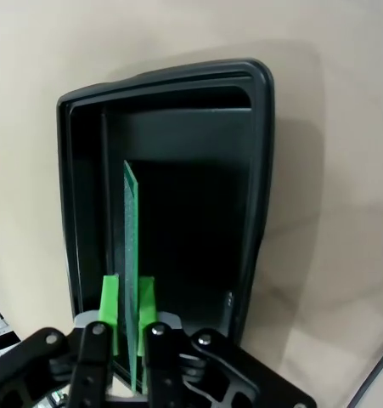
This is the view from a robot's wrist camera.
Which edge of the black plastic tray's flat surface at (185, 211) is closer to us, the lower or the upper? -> Upper
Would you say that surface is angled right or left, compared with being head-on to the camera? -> Left
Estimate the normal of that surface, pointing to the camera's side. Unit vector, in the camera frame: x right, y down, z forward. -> x=-0.60, y=0.17, z=-0.78
